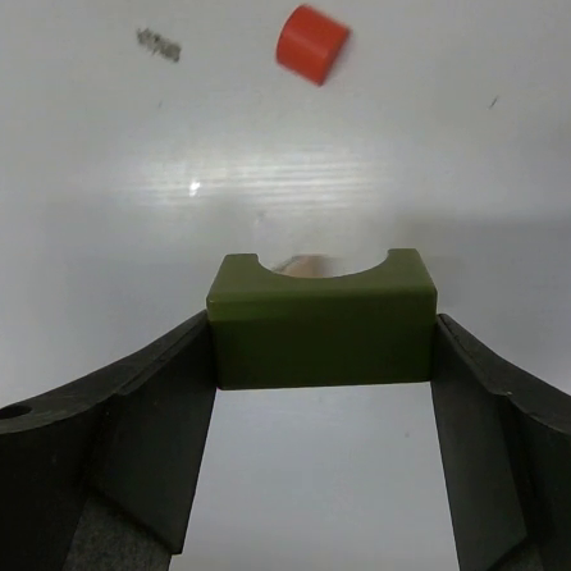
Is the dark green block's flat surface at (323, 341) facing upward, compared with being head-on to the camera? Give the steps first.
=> Normal (right, down, forward): [-0.07, 0.43, -0.90]
Result: No.
